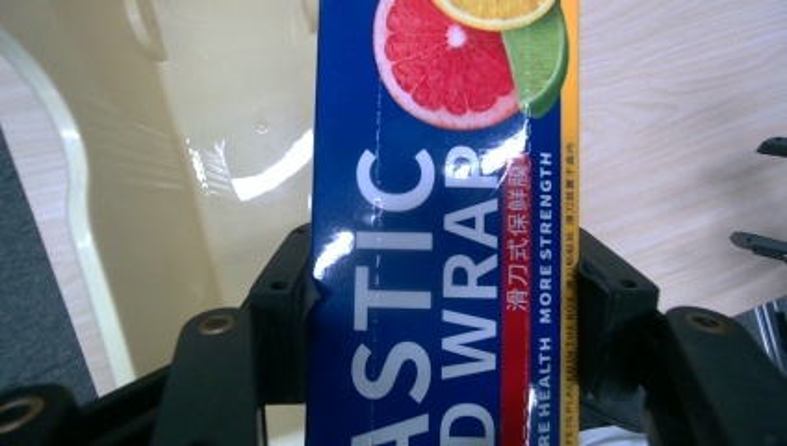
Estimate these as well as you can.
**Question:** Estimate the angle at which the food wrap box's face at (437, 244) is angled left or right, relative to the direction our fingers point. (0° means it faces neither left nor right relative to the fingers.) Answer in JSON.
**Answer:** {"direction": "right", "degrees": 1}

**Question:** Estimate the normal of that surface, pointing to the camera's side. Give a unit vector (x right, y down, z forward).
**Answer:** (0.02, -0.07, -1.00)

